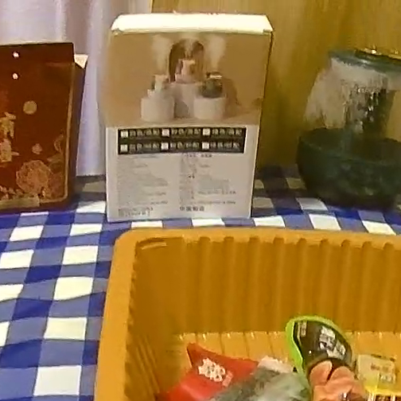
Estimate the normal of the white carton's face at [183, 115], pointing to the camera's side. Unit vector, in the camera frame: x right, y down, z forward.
(0.02, 0.37, -0.93)
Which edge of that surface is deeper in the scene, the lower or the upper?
Lower.
